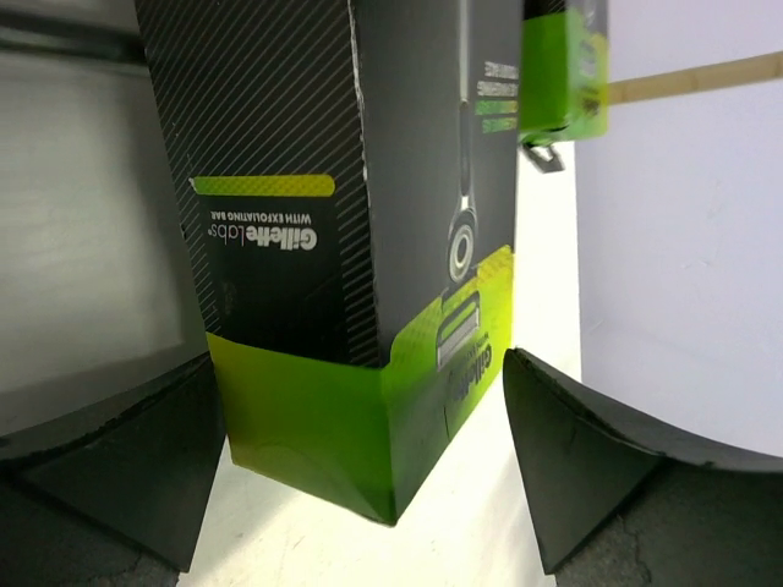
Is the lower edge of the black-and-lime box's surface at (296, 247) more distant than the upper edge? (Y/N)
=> Y
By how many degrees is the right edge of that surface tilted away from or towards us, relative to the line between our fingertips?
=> Towards by 25°.
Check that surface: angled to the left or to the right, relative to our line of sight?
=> Left.
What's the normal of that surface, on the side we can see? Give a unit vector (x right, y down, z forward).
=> (-0.44, 0.31, -0.85)
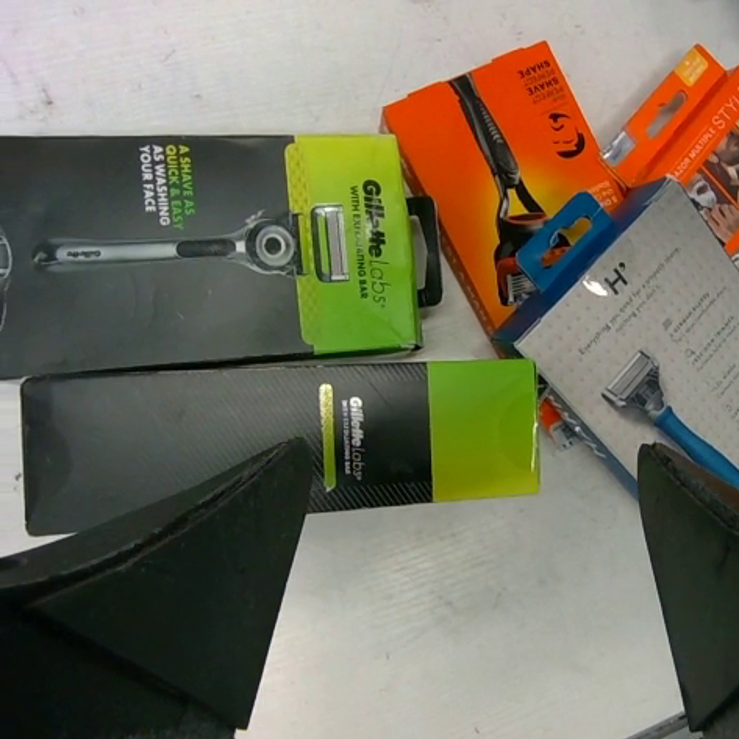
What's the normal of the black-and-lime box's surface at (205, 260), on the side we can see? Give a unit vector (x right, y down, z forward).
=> (0.05, -0.04, -1.00)
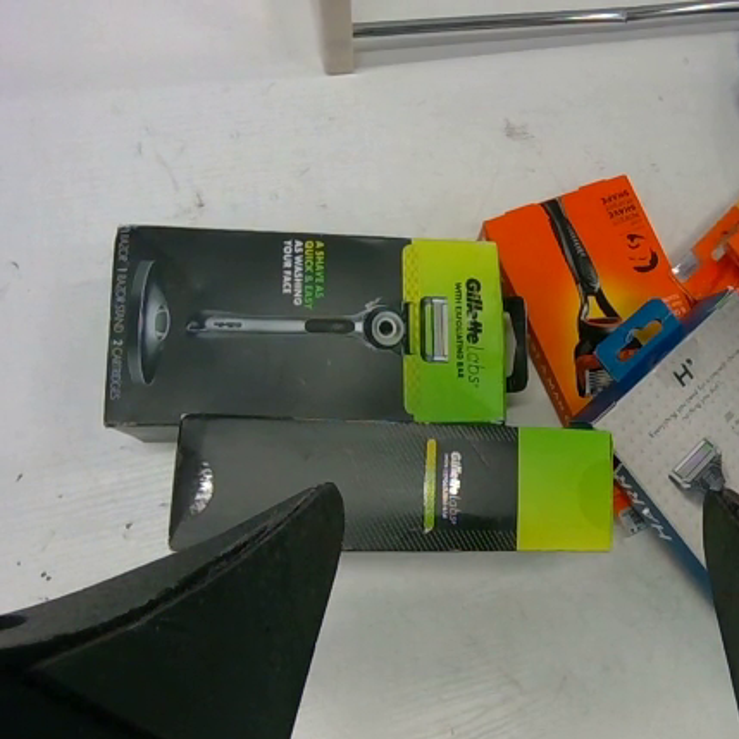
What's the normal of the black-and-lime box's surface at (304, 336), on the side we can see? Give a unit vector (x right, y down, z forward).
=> (0.00, -0.24, -0.97)
